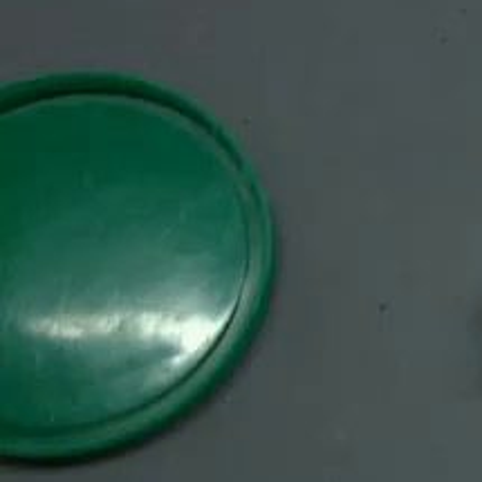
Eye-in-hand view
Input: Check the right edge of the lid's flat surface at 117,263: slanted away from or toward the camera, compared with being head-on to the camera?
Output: Toward the camera.
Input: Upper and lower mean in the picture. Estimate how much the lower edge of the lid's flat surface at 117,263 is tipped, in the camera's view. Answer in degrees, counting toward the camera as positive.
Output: 20
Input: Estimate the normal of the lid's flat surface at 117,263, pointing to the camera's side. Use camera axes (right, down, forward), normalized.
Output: (-0.21, -0.34, -0.92)
